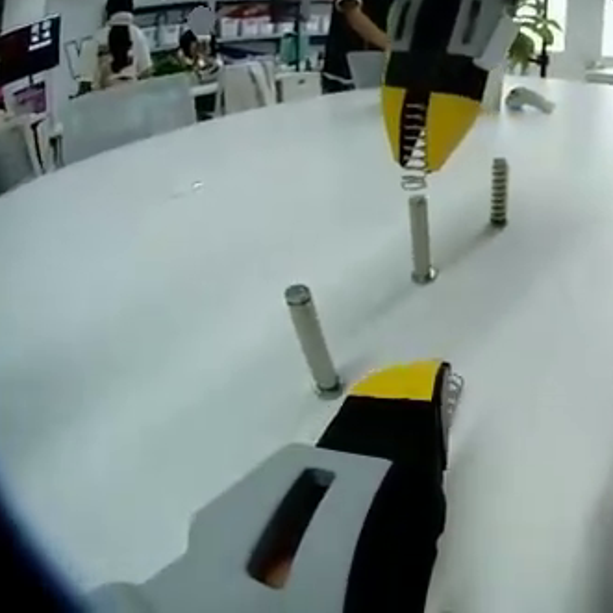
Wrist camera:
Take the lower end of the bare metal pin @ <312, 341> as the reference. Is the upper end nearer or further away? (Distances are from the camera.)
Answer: nearer
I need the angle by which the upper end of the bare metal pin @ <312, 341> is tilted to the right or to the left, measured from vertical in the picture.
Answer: 19° to the left
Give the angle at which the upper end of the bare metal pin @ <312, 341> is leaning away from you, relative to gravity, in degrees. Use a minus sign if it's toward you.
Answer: -2
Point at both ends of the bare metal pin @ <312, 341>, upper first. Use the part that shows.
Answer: <295, 285> and <333, 396>
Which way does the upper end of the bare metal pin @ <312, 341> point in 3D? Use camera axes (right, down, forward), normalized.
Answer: (-0.21, -0.78, -0.59)
